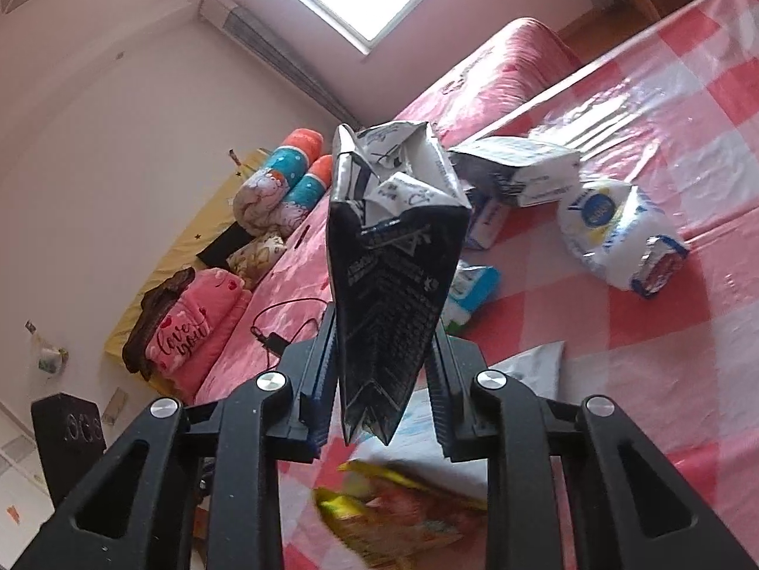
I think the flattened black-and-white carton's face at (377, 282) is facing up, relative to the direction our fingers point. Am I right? no
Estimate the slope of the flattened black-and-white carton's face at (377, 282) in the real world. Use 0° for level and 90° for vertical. 88 degrees
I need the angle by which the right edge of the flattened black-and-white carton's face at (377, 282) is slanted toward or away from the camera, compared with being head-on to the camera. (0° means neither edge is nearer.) 3 degrees toward the camera
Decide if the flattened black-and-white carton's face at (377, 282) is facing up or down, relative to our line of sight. down
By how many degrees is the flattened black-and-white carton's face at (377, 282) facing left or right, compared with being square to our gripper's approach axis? 1 degree left
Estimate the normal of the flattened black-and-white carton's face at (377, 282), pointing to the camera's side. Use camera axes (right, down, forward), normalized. [-0.03, 0.66, -0.75]
